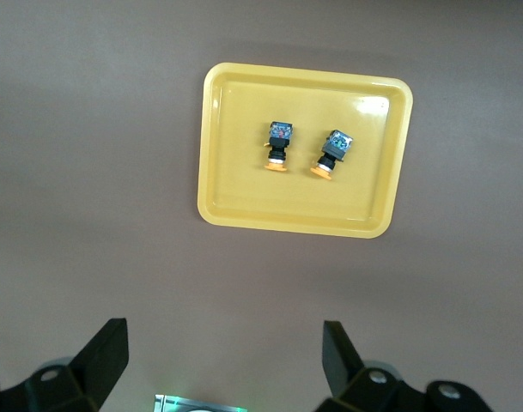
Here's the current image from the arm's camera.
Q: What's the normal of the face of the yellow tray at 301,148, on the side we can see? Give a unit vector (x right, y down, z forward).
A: x=0.02, y=0.22, z=-0.98
